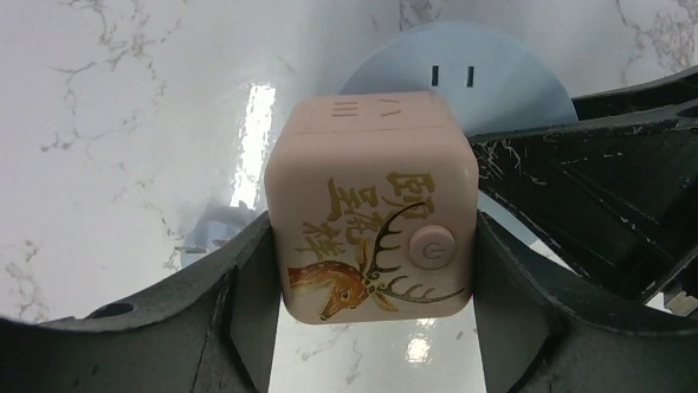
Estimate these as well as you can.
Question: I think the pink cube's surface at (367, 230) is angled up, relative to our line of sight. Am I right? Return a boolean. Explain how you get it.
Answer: Normal (right, down, forward): (-0.01, 0.40, -0.92)
Result: false

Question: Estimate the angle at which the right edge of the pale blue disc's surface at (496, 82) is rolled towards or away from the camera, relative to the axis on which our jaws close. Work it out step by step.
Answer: Normal (right, down, forward): (0.01, 0.37, -0.93)
Line between the fingertips: (1.00, 0.00, -0.08)
Result: away from the camera by 5°

